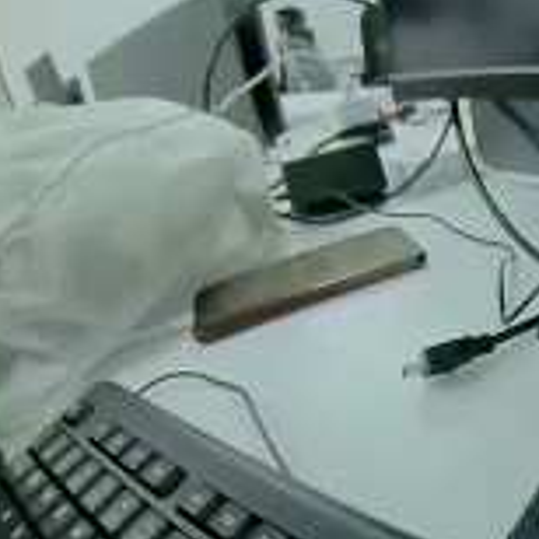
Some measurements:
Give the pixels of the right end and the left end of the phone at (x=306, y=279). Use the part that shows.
(x=420, y=242) and (x=189, y=321)
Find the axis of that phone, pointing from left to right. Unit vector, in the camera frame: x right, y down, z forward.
[0.94, -0.33, -0.06]
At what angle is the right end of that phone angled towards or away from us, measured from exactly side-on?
0°
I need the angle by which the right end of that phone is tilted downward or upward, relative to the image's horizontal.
19° upward
